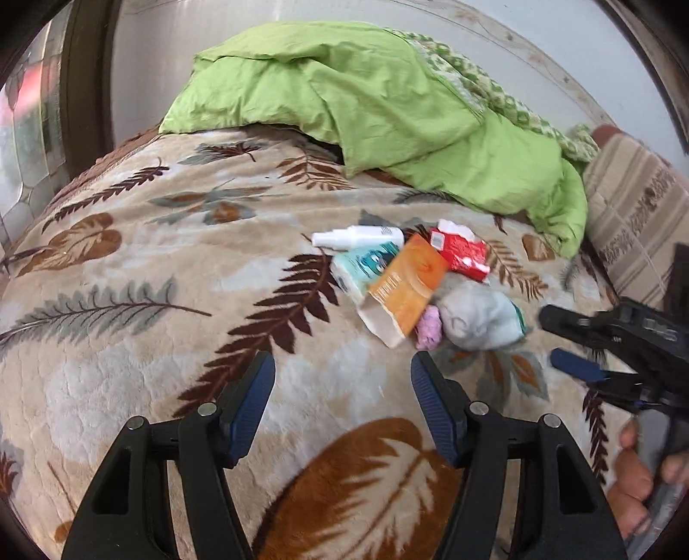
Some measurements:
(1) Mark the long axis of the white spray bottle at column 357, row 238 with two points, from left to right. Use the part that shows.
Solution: column 311, row 244 and column 404, row 233
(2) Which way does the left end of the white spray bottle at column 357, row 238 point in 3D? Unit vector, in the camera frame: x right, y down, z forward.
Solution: x=-0.97, y=0.15, z=-0.19
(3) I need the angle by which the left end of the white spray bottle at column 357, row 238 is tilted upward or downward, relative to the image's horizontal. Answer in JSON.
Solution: {"direction": "down", "degrees": 7}
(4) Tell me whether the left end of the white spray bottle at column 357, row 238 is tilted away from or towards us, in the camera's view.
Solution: Towards
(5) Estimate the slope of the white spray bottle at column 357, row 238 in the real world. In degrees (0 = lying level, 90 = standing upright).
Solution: 12°
